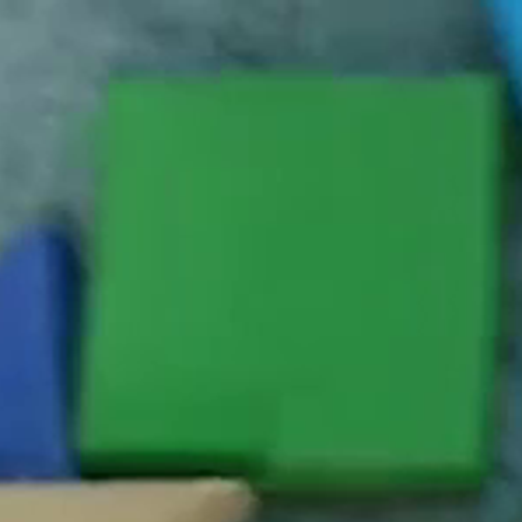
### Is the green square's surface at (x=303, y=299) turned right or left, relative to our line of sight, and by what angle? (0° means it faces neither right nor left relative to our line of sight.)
Left by 15°

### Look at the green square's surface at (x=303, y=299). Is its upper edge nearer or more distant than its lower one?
More distant

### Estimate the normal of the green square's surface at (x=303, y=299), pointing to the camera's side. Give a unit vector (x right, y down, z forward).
[-0.26, -0.36, -0.90]

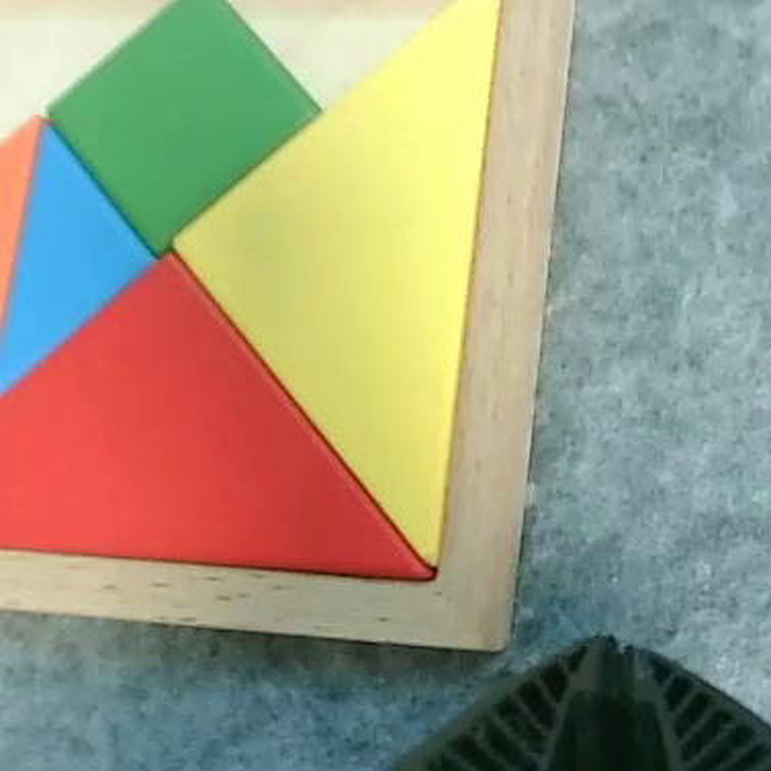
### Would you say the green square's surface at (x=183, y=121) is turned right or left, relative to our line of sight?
Left

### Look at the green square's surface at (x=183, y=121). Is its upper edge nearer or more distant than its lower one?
More distant

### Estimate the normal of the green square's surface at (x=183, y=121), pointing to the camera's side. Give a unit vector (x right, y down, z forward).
[-0.36, -0.27, -0.89]

